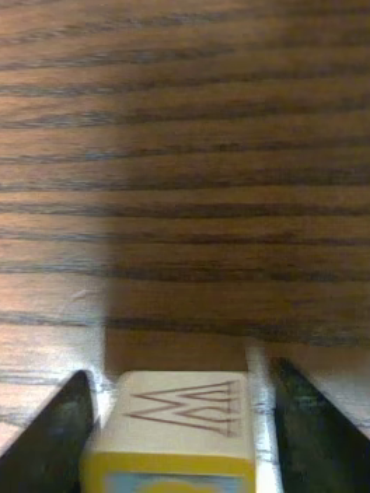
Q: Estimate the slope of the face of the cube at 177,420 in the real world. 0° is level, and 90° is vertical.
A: 88°
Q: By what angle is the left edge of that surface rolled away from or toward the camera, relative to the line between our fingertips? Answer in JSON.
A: {"direction": "away", "degrees": 1}
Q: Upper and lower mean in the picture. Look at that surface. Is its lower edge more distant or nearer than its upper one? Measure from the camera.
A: nearer
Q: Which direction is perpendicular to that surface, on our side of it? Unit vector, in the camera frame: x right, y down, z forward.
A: [0.00, -0.98, -0.21]
